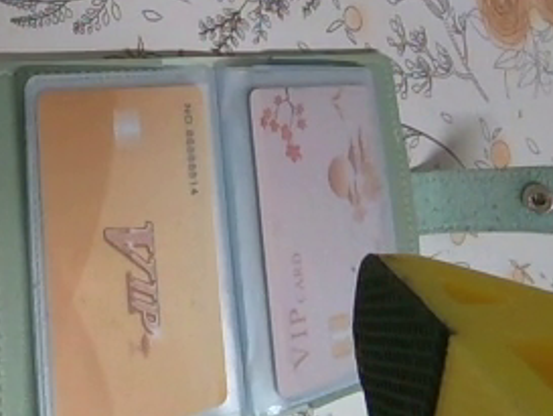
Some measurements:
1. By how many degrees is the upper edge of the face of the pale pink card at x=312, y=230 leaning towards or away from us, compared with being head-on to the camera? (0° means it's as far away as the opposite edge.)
2° towards
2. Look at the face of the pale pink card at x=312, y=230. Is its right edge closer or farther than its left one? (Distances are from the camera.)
farther
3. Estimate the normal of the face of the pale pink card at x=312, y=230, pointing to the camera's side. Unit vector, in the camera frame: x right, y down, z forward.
[0.71, 0.00, -0.71]
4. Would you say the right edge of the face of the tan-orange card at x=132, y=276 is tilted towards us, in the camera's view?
no
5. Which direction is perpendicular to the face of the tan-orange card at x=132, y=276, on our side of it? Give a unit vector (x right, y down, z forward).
[0.69, 0.03, -0.72]
